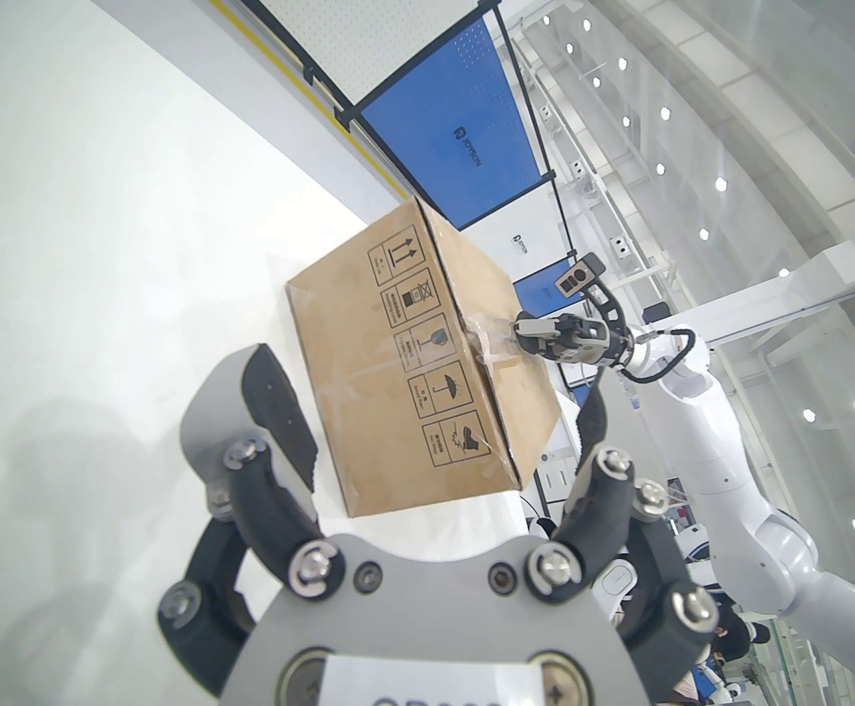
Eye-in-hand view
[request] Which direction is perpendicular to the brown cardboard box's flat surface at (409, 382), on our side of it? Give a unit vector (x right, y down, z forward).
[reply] x=-0.42, y=0.03, z=-0.91
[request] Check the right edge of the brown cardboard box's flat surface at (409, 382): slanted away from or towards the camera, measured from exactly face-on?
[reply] towards the camera
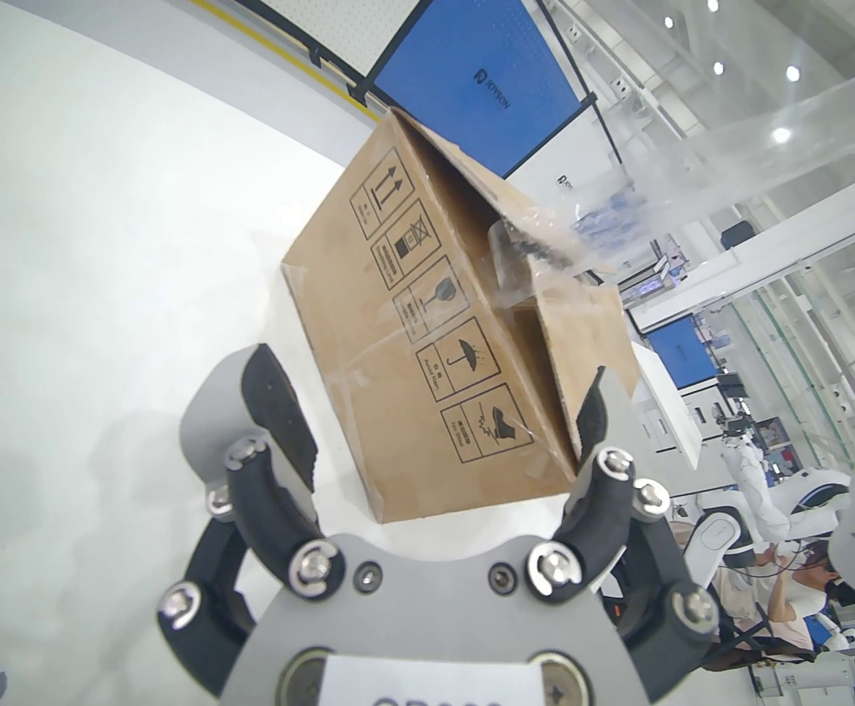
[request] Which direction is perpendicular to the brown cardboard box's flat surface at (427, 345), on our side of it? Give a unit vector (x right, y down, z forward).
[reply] x=-0.60, y=0.13, z=-0.79
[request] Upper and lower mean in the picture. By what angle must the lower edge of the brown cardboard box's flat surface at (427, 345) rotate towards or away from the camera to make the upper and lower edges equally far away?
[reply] turn it 8° towards the camera
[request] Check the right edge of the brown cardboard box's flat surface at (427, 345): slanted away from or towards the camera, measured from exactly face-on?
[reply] towards the camera
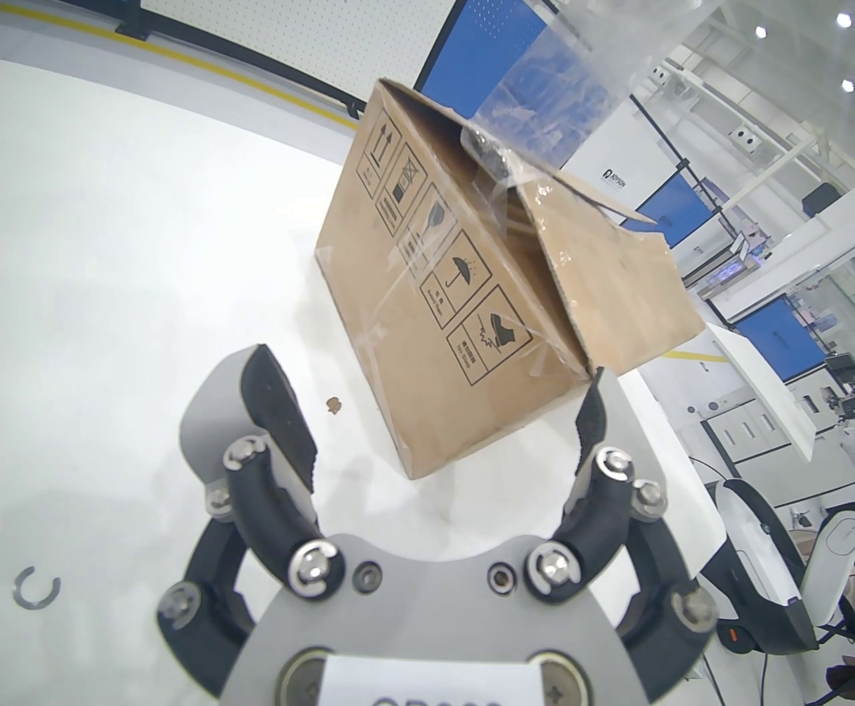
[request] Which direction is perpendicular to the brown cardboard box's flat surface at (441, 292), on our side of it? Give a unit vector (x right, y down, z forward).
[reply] x=-0.74, y=0.13, z=-0.66
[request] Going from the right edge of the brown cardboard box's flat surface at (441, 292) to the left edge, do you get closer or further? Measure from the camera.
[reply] further
